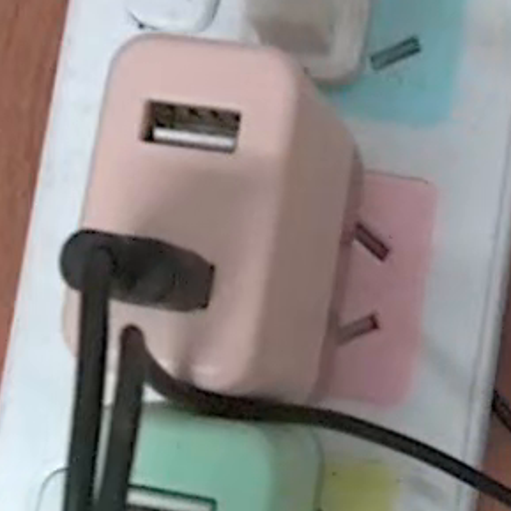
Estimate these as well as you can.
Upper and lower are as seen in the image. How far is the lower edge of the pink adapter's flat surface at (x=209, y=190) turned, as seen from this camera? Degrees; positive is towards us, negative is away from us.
13
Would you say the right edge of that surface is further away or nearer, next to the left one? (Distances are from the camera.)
Nearer
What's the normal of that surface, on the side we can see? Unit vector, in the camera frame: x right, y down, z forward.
x=-0.19, y=-0.17, z=-0.97
